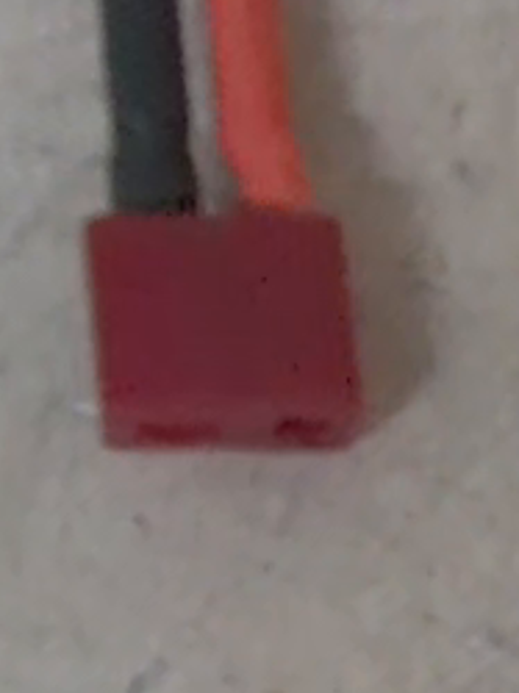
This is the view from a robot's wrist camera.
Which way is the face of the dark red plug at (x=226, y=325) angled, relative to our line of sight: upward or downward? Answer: up
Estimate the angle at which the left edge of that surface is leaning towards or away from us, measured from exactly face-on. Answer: 4 degrees away
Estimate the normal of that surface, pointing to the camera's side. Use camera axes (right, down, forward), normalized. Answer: (-0.06, -0.30, -0.95)
